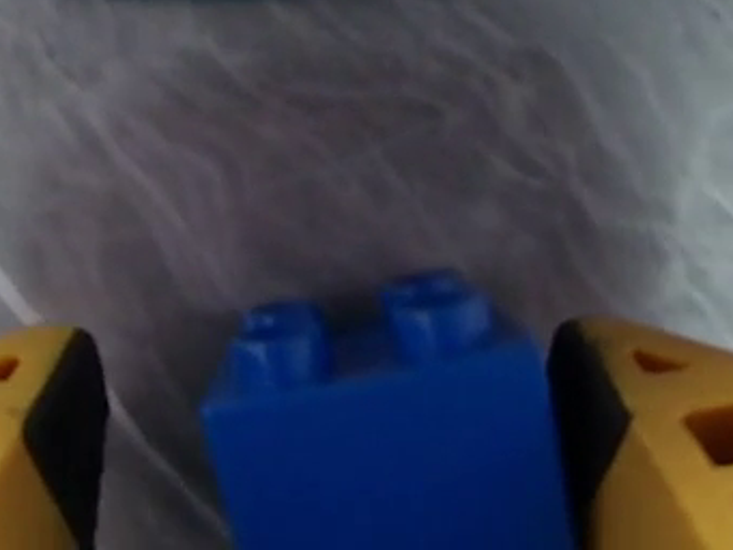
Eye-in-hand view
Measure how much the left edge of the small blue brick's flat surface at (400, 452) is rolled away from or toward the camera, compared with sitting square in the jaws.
2 deg toward
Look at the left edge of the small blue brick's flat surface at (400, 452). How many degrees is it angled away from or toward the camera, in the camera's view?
7 deg toward
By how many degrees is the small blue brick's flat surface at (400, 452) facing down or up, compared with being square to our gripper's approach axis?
44 deg up
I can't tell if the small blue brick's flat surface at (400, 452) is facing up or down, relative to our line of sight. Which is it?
down
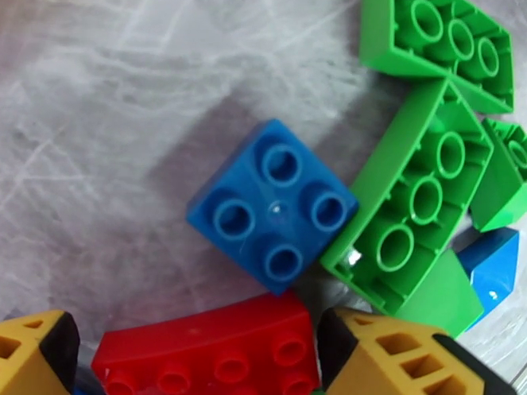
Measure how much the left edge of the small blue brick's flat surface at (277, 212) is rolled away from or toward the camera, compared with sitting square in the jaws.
1 deg away
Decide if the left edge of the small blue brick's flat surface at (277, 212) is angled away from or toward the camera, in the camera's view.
toward
